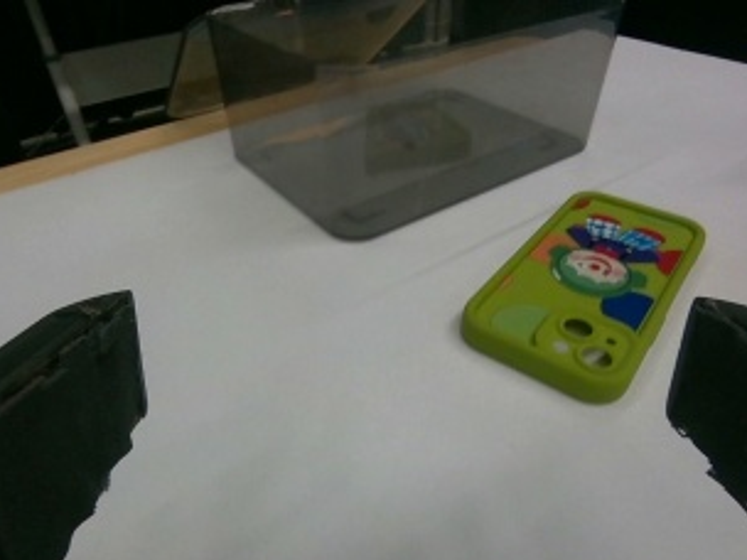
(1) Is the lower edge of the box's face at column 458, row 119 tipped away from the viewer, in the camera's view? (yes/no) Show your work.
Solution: Normal (right, down, forward): x=0.59, y=0.50, z=-0.64
Result: yes
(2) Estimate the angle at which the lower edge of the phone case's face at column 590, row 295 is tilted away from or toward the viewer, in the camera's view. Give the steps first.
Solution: Normal (right, down, forward): x=-0.01, y=-0.79, z=-0.61
Result: 53° toward the viewer
